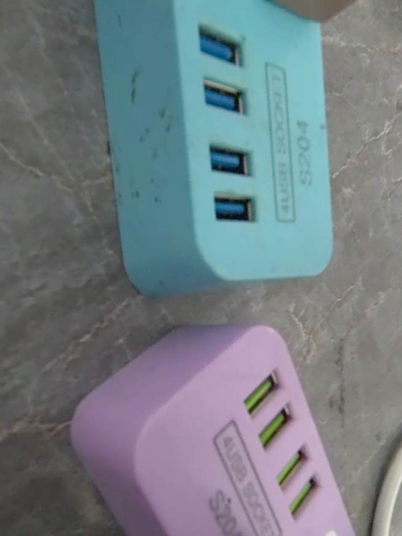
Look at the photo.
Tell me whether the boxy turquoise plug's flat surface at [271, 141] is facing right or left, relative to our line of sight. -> Right
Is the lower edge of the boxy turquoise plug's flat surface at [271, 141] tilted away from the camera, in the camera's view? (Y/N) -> N
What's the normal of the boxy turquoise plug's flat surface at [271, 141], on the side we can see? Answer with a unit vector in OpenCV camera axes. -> [0.62, -0.13, -0.78]
